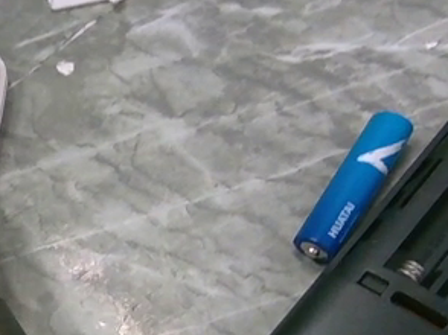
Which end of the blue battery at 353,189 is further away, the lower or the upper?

The upper end

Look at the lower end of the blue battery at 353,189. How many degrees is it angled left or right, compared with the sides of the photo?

32 degrees left

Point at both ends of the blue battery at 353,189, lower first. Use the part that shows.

309,257 and 400,115

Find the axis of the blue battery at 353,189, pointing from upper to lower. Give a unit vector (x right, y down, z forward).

[-0.47, 0.75, -0.46]

